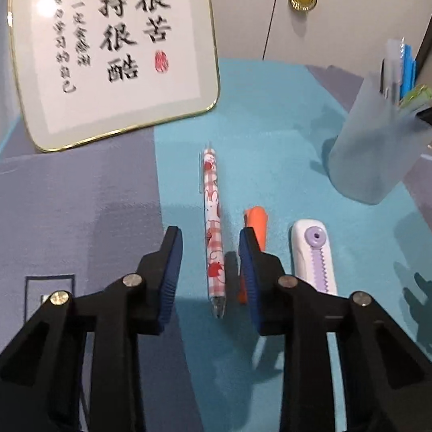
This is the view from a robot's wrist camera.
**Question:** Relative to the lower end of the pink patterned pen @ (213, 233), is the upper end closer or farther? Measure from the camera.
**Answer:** Farther.

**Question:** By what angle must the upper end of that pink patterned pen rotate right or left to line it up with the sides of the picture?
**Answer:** Turn it right by 3°.

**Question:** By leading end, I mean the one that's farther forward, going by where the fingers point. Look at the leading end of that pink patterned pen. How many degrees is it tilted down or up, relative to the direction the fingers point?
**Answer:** Up by 34°.

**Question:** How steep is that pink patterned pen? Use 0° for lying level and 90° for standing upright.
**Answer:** 0°.

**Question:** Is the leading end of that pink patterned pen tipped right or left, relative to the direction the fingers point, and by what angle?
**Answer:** Left by 4°.

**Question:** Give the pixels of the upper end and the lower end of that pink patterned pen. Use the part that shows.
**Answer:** (208, 147) and (218, 317)

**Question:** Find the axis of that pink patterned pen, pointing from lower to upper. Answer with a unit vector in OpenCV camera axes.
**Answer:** (-0.06, -0.86, 0.51)

